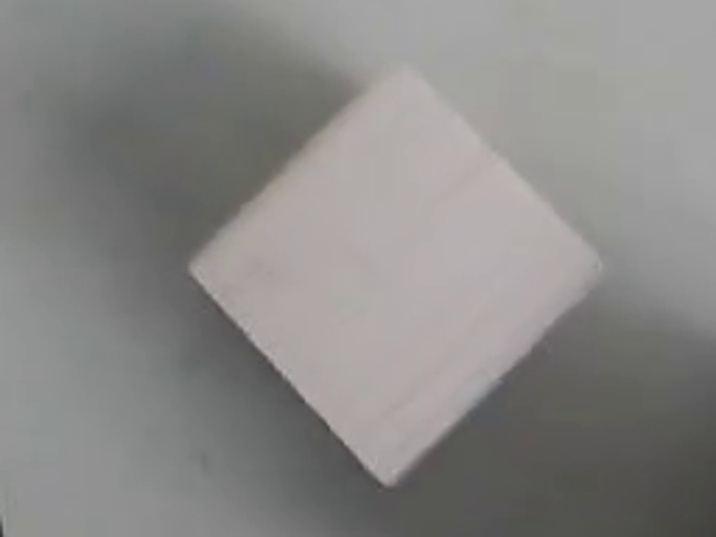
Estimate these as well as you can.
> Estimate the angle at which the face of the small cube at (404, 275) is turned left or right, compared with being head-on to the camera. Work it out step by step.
Normal (right, down, forward): x=-0.05, y=-0.05, z=-1.00
Result: 1° left
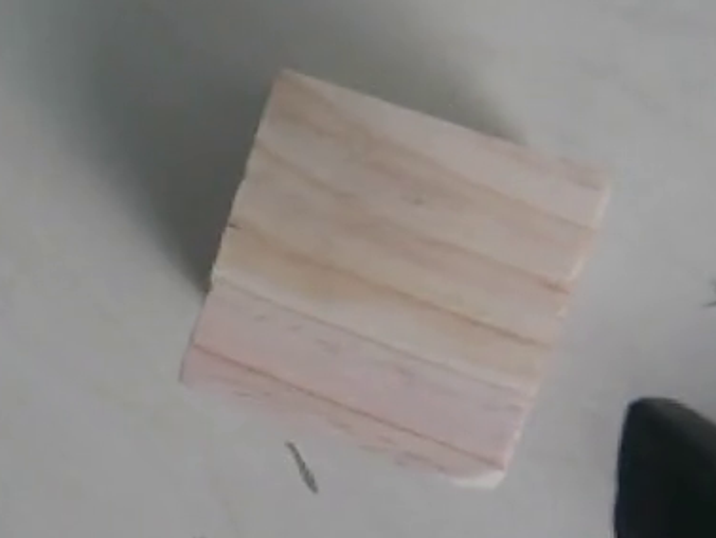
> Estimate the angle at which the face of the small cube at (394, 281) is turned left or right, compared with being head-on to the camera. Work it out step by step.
Normal (right, down, forward): x=-0.04, y=0.09, z=-1.00
Result: 0°
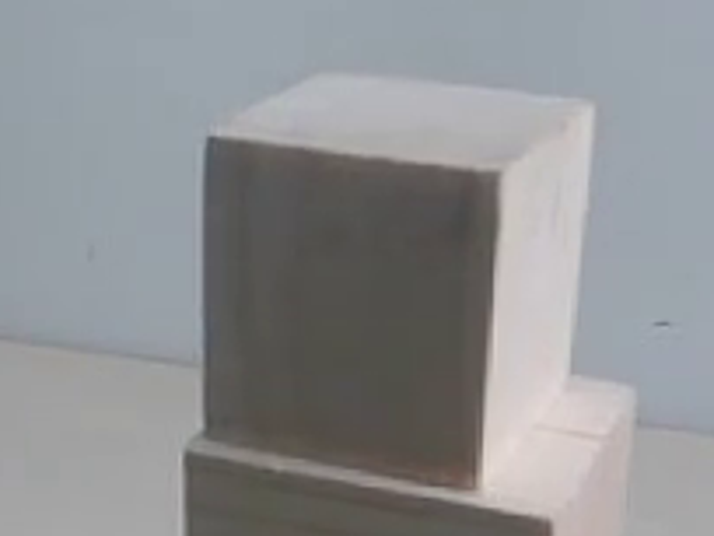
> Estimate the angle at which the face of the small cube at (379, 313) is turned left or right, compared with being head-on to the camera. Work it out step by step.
Normal (right, down, forward): x=-0.32, y=0.28, z=-0.91
Result: 19° left
